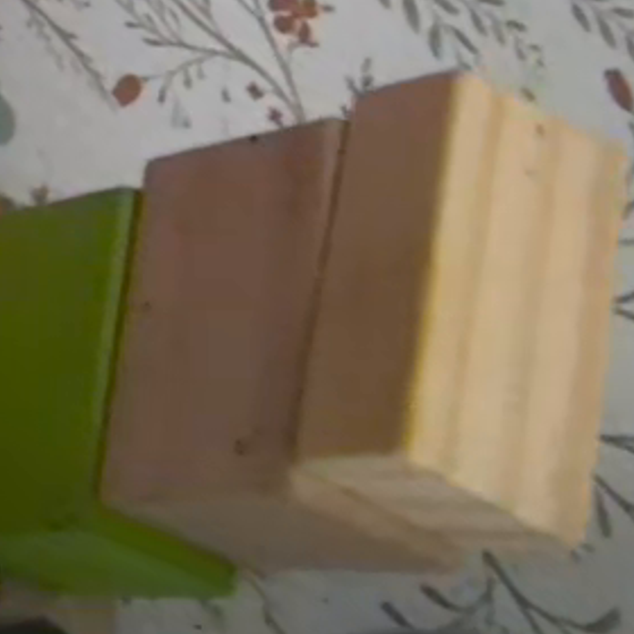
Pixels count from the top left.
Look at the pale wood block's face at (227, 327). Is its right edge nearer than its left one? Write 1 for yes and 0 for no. 1
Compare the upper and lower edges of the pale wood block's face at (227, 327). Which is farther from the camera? the upper edge
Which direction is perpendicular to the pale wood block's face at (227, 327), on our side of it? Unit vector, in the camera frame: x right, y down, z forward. (-0.59, -0.36, -0.72)
